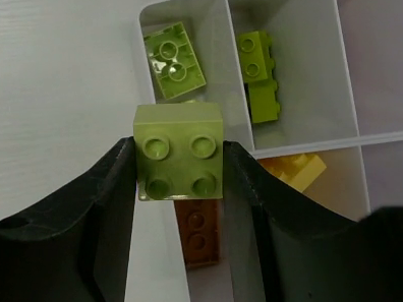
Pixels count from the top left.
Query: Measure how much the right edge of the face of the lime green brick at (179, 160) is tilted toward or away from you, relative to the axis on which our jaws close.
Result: 3° away from me.
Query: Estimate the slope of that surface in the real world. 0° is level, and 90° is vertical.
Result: 19°.
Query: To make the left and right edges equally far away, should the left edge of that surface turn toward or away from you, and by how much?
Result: Turn it 2° away from me.
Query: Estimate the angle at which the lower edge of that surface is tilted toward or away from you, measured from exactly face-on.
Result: 27° away from me.
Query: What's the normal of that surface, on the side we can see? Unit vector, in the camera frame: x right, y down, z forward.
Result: [0.08, 0.43, -0.90]
